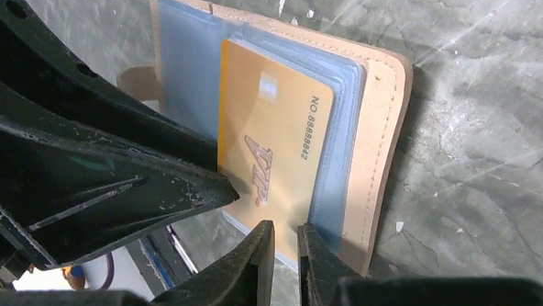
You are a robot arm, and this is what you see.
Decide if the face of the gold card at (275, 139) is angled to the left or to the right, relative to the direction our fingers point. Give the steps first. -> Normal (right, down, forward): [-0.69, 0.31, -0.65]
Fingers: [0.06, -0.72, 0.70]
Result: left
